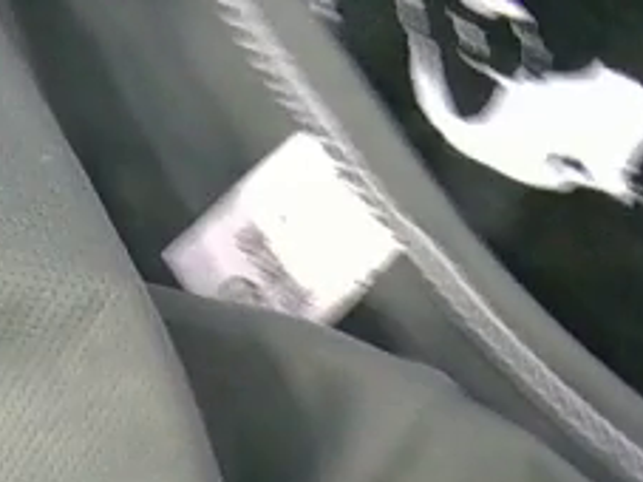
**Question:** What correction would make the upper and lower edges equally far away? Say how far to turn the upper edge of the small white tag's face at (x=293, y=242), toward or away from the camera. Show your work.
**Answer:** Normal (right, down, forward): (-0.29, -0.02, -0.96)
Result: Turn it 1 deg toward the camera

